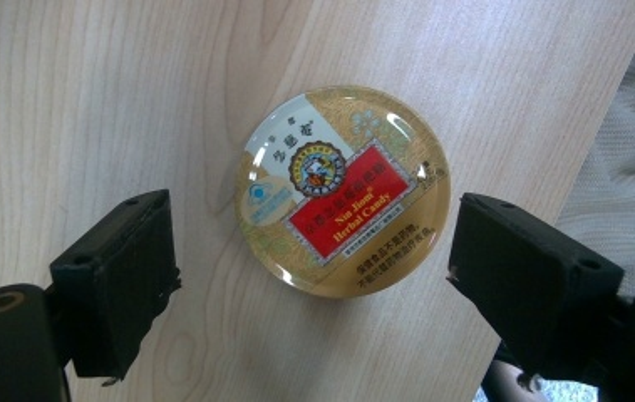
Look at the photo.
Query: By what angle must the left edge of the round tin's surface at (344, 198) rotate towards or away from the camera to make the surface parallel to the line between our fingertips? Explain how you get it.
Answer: Normal (right, down, forward): (0.04, 0.16, -0.99)
Line between the fingertips: (0.99, 0.00, 0.10)
Result: Turn it towards the camera by 3 degrees.
